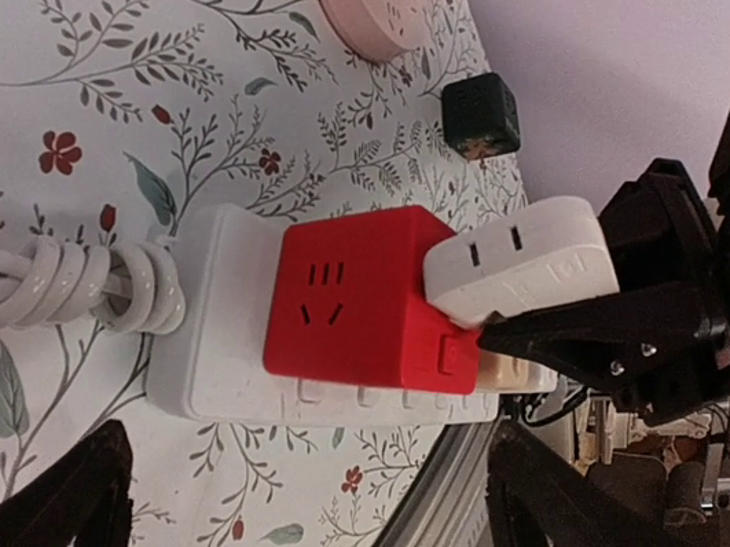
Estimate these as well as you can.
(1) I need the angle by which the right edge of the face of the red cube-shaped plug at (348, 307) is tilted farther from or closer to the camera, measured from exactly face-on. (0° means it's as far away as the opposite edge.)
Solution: 34° closer to the camera
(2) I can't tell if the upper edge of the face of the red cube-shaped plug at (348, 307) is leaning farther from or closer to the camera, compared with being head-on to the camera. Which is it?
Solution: Farther from the camera
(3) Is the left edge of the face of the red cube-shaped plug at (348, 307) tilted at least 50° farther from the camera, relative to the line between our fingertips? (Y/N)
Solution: N
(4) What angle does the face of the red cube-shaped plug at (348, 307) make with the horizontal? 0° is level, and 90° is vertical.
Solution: 87°
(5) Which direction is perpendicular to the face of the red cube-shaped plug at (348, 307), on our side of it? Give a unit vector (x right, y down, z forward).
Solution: [-0.51, -0.27, -0.81]
